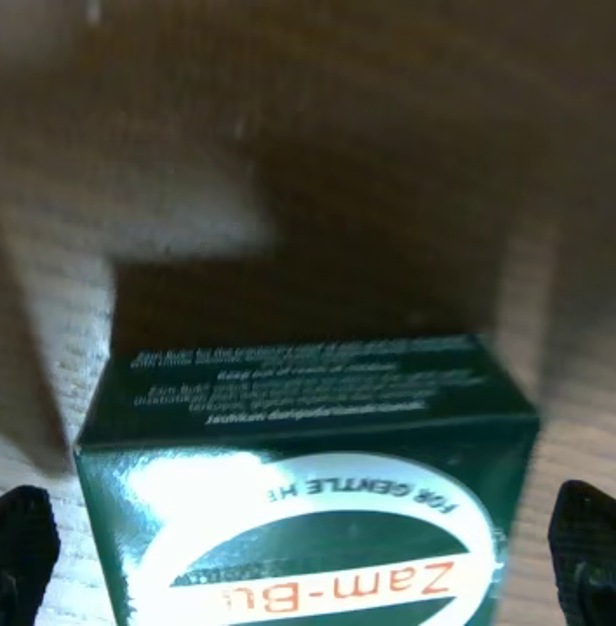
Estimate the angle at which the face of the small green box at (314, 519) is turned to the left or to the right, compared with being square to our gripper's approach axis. 6° to the right
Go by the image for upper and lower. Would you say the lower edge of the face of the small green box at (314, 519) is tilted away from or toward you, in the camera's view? away from me
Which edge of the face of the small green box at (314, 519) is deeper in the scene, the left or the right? the right edge
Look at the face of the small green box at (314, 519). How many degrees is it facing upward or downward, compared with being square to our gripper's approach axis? 3° upward
